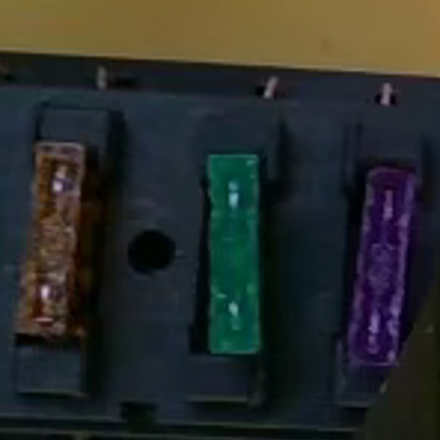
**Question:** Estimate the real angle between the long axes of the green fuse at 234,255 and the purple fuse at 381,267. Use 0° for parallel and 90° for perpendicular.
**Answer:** 9°

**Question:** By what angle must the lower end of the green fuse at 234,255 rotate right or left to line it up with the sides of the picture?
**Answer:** 0°

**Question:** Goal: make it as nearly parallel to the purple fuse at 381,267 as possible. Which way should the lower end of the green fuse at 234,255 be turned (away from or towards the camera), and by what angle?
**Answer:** turn it away from the camera by 5°

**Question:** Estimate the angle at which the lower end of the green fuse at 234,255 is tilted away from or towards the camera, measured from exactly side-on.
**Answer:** towards by 10°

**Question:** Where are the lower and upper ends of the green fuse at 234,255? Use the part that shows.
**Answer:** 233,355 and 234,155

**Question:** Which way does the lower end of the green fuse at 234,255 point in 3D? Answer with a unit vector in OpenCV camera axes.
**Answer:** (0.00, 0.98, -0.19)

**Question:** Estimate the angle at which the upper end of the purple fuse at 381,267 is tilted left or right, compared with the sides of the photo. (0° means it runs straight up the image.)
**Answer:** right by 7°

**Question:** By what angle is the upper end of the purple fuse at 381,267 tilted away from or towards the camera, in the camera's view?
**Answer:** away by 4°

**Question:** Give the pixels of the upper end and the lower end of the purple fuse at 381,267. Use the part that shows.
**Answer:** 392,167 and 369,367

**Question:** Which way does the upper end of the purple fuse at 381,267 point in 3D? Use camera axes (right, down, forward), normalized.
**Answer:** (0.13, -0.99, 0.10)

